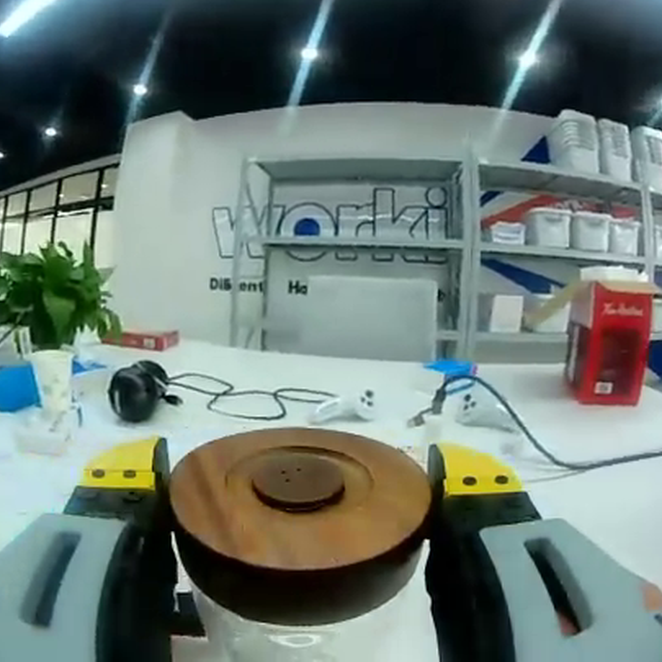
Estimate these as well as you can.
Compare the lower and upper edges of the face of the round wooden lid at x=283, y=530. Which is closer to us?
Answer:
Lower.
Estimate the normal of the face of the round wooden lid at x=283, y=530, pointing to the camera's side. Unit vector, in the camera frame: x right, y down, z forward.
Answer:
x=0.04, y=-0.96, z=-0.29
